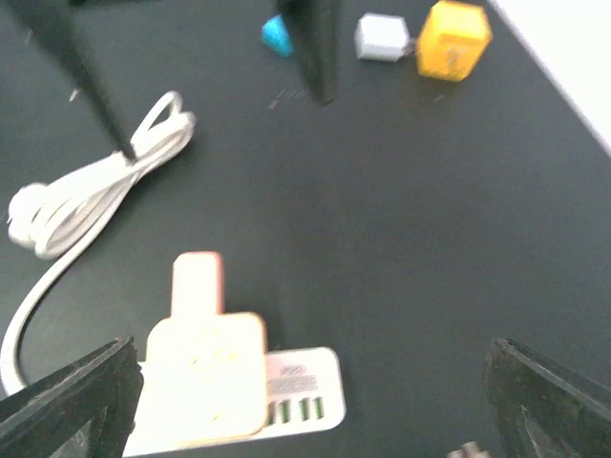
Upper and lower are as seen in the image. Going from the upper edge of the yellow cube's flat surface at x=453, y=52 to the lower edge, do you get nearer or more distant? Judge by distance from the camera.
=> more distant
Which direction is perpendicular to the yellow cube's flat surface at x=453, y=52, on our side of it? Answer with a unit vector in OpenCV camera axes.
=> (-0.09, 0.83, -0.55)
